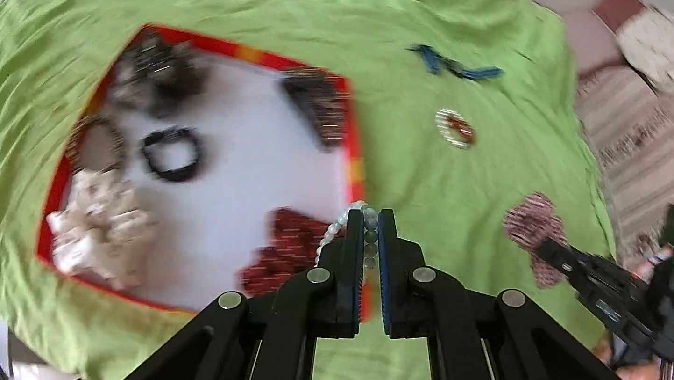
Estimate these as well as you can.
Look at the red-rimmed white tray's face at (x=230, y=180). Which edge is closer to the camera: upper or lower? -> Lower.
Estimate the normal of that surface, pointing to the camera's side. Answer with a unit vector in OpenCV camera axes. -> [0.38, -0.42, -0.83]
